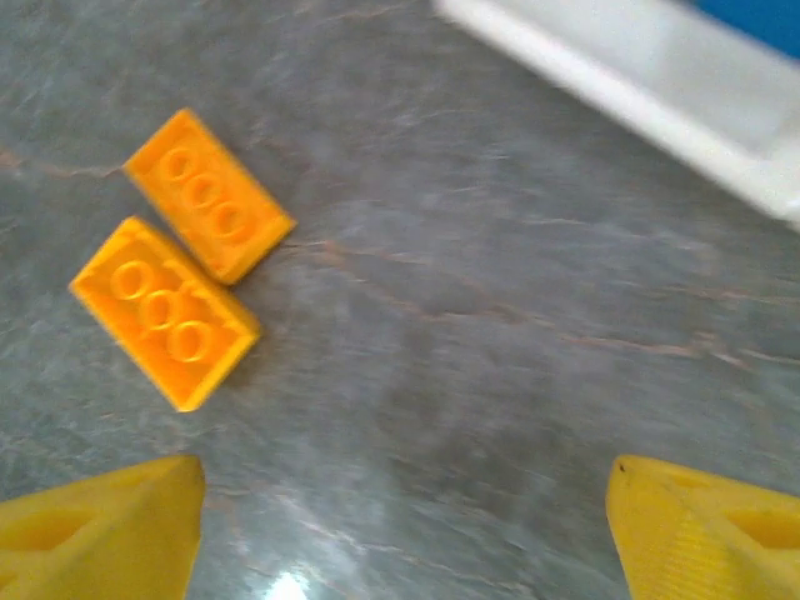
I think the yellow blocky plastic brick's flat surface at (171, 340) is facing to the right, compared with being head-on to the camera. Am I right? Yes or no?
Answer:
No
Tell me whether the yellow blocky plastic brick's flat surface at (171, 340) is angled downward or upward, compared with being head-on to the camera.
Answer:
Up
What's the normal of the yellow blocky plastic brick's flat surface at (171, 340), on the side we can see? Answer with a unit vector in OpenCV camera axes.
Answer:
(-0.20, -0.22, -0.96)
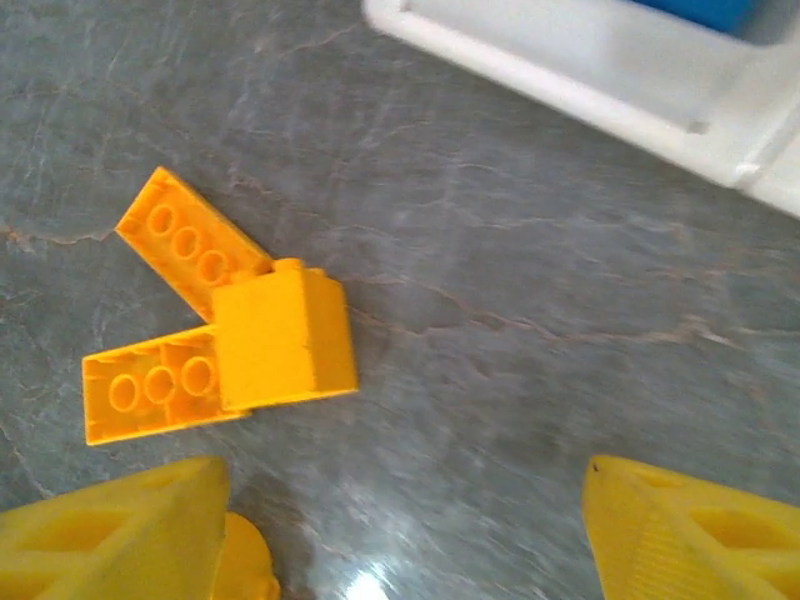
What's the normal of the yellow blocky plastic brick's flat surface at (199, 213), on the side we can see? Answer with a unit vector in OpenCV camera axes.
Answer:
(-0.34, -0.05, -0.94)
